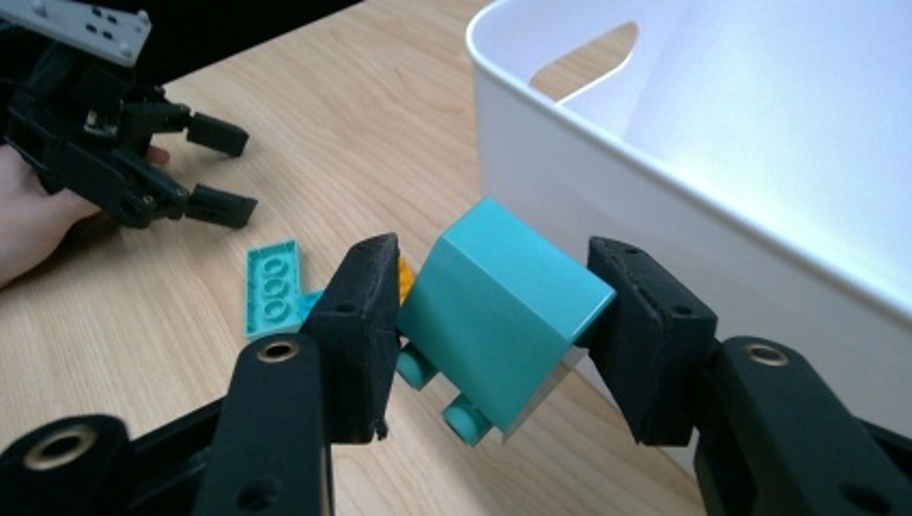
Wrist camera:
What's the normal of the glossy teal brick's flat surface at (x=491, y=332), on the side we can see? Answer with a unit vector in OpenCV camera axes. (-0.51, 0.09, -0.85)
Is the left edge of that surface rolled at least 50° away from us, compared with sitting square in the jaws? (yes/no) No.
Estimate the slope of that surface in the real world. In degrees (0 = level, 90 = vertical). 50°.
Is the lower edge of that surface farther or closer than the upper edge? Farther.
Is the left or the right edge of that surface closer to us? The right edge.
